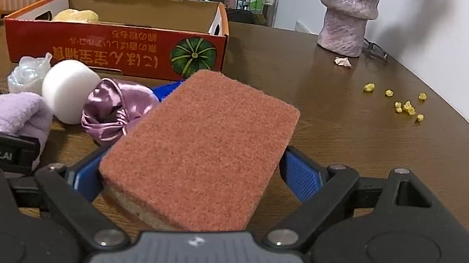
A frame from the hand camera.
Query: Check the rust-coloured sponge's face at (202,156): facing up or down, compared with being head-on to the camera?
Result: Up
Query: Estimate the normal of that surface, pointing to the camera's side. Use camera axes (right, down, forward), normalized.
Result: (0.18, -0.67, -0.72)
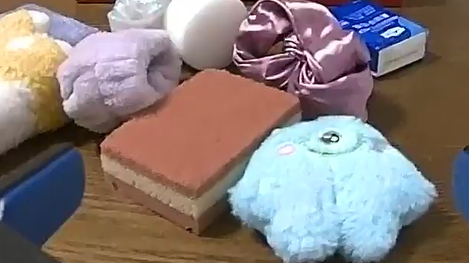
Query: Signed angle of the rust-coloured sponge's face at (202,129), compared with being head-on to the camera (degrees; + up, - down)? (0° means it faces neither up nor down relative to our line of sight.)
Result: 54
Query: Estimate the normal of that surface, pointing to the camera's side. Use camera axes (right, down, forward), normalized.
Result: (-0.05, -0.80, -0.59)
